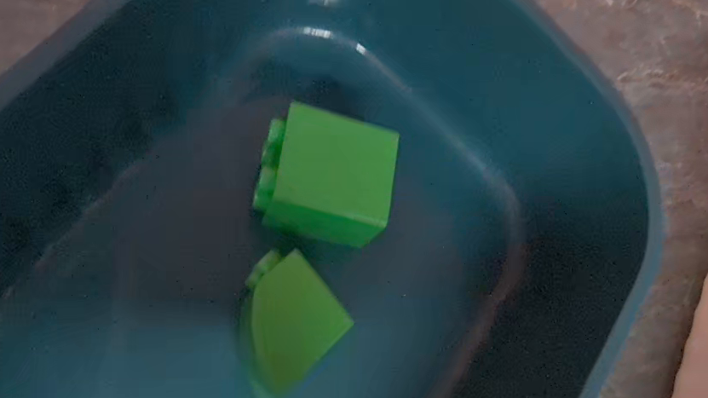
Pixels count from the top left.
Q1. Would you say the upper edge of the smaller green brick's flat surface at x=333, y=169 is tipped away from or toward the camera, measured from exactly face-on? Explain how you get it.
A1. Normal (right, down, forward): x=0.26, y=-0.29, z=-0.92
Result: Away from the camera

